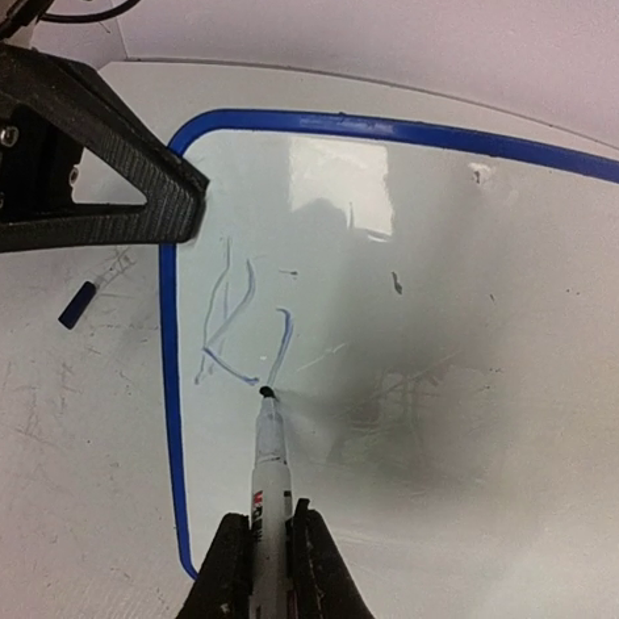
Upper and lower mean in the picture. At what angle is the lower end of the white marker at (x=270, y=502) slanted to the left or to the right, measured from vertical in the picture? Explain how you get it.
Ends: lower (x=272, y=618); upper (x=269, y=387)
Result: To the right by 1 degree
